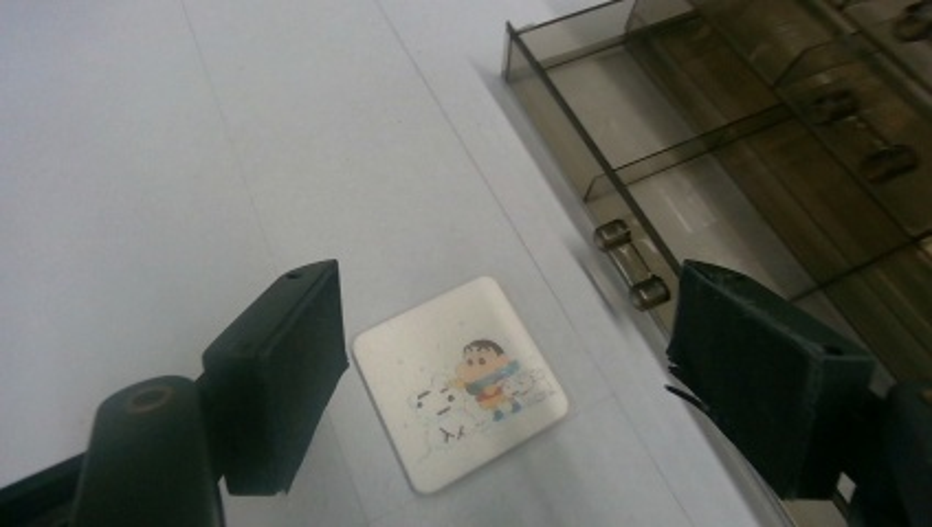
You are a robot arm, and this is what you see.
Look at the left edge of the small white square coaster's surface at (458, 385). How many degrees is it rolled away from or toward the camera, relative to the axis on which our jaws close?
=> 0°
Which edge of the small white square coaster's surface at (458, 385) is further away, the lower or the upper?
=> the upper edge
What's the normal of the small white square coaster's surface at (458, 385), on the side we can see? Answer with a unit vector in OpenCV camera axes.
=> x=0.01, y=-0.45, z=-0.89
